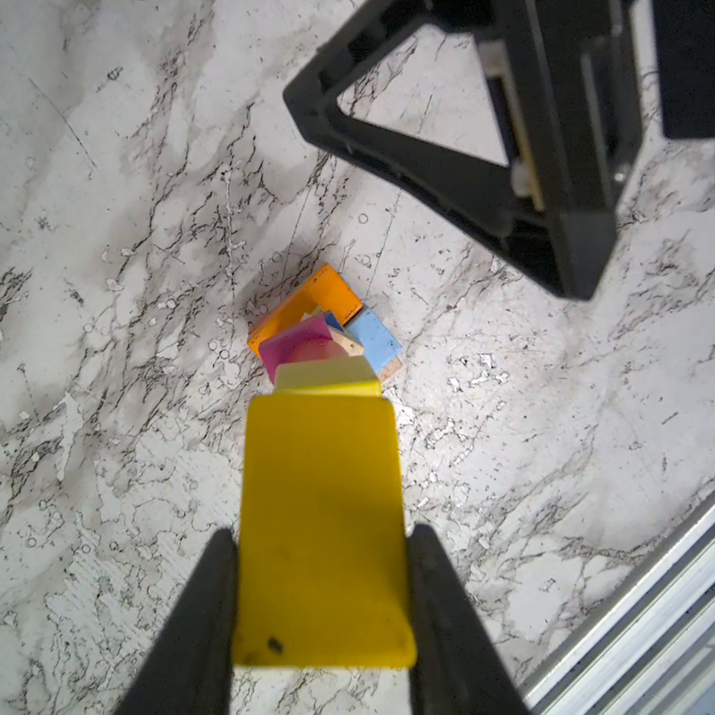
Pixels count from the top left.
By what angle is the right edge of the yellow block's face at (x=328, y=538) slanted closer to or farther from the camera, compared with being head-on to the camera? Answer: 0 degrees
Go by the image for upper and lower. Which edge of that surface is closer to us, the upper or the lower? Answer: the lower edge
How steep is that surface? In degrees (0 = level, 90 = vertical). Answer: 42 degrees
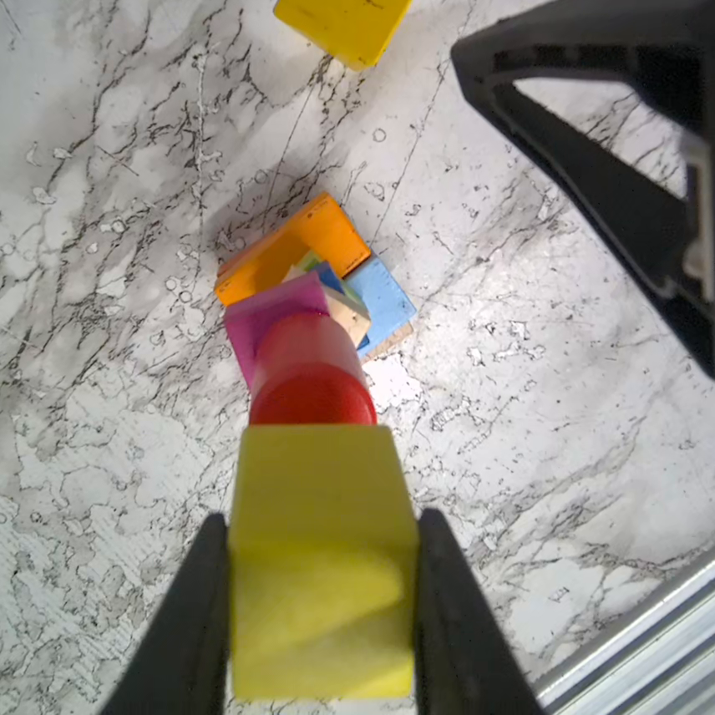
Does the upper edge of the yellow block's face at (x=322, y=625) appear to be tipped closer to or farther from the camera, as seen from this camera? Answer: closer to the camera
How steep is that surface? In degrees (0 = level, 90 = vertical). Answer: 4 degrees
